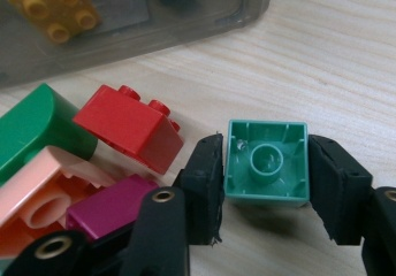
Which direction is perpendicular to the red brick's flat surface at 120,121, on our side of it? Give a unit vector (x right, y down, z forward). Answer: [-0.18, -0.35, -0.92]
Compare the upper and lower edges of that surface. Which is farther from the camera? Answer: Upper
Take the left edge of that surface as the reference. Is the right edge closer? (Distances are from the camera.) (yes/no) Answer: Yes
